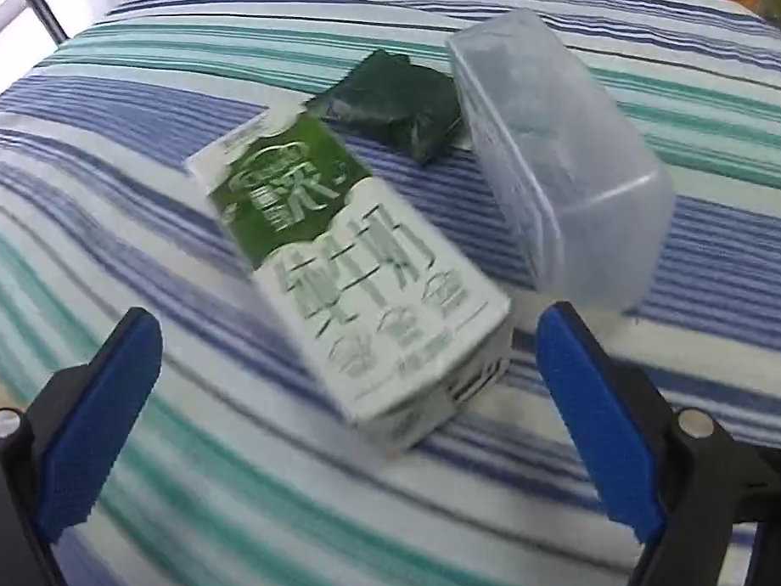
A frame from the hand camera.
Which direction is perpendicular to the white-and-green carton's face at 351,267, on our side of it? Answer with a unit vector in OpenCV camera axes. x=-0.18, y=-0.49, z=-0.85
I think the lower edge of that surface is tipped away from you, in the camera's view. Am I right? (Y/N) N
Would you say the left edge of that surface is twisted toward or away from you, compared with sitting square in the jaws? away from me
